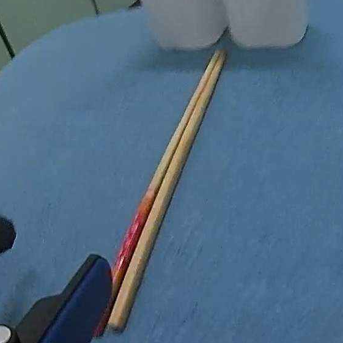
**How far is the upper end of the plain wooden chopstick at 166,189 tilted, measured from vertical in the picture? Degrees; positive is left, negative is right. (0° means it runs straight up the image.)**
-22

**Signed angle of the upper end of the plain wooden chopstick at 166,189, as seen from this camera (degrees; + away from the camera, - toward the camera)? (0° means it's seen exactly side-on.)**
41

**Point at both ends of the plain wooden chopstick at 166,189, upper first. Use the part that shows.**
224,51 and 115,329

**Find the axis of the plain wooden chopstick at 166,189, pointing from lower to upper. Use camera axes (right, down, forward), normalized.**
(0.31, -0.74, 0.60)

